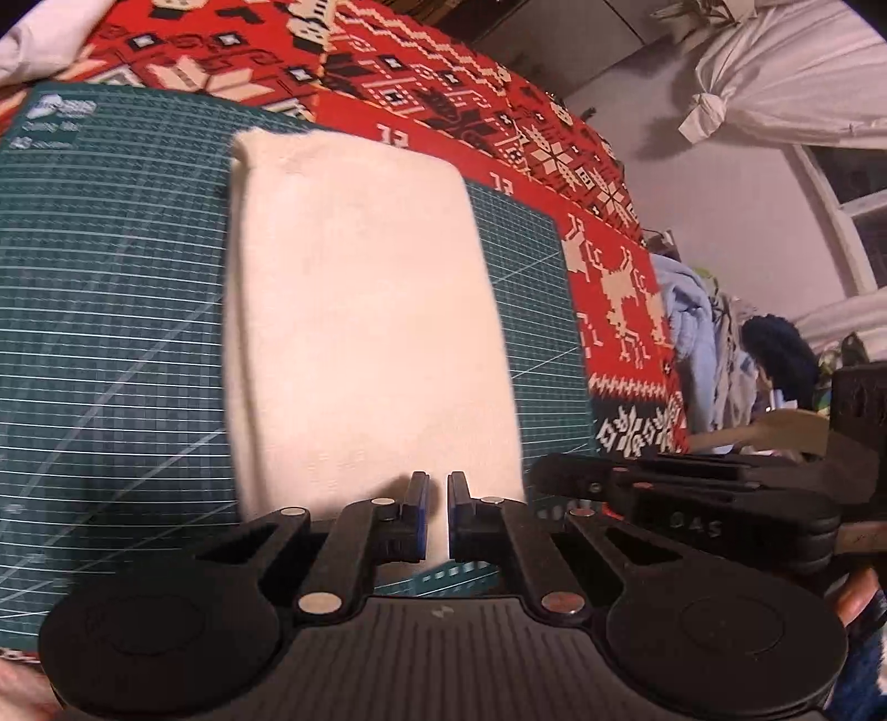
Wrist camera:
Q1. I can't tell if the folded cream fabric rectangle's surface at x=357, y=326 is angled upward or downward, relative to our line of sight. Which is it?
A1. Upward

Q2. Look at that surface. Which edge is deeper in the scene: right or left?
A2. The right edge

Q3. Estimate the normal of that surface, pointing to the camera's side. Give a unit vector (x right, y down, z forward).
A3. x=0.62, y=-0.21, z=-0.76

